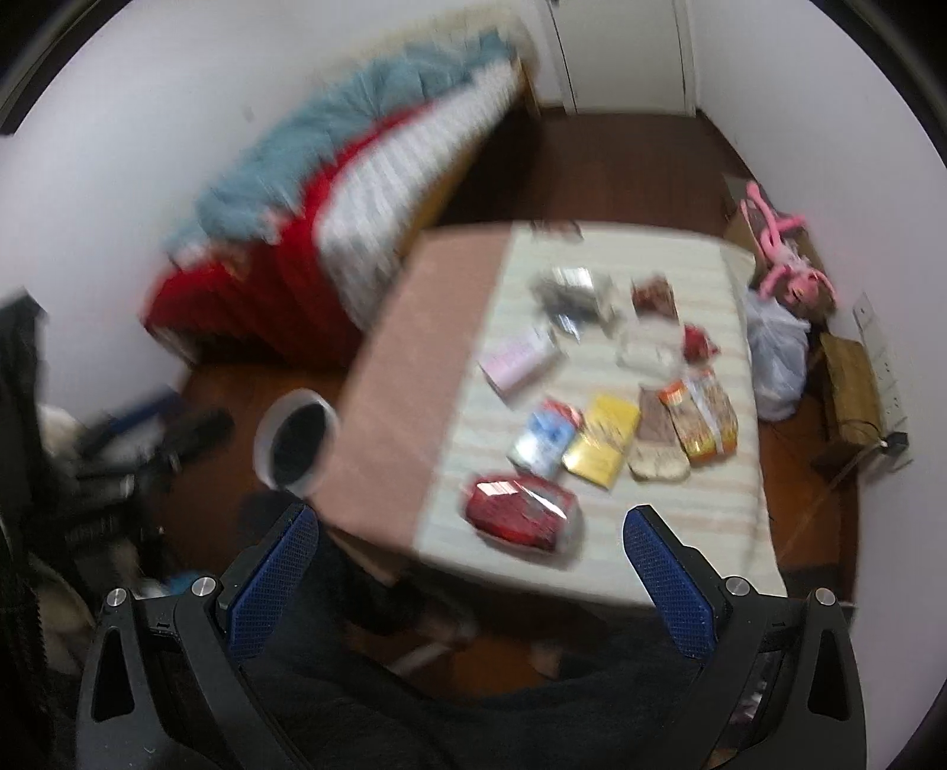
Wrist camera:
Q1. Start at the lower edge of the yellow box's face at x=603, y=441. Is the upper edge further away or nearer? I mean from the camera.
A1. Further away.

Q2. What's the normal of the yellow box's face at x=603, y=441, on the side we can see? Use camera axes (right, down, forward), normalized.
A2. (-0.28, -0.50, -0.82)

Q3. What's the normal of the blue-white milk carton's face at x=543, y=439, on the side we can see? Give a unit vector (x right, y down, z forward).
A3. (-0.28, -0.50, -0.82)

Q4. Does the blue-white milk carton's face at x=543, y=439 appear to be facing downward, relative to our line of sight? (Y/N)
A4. N

